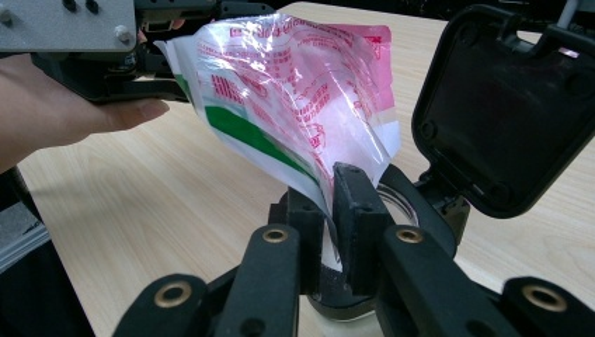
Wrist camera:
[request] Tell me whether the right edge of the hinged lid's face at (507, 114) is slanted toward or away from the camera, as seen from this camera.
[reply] Toward.
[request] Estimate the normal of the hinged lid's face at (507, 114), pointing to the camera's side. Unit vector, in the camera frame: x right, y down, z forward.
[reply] x=-0.95, y=0.15, z=-0.26
